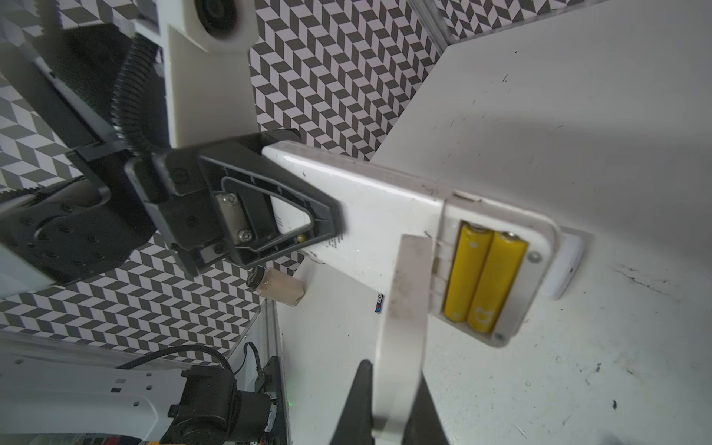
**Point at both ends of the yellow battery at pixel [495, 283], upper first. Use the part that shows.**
[514, 234] and [476, 331]

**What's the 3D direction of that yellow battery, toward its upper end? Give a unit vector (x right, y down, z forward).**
(0.00, -0.85, -0.52)

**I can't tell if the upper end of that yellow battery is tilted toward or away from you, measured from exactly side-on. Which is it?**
Toward.

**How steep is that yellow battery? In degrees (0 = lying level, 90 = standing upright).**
41 degrees.

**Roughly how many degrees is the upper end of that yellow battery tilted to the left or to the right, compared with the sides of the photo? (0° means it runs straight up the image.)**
21 degrees right.

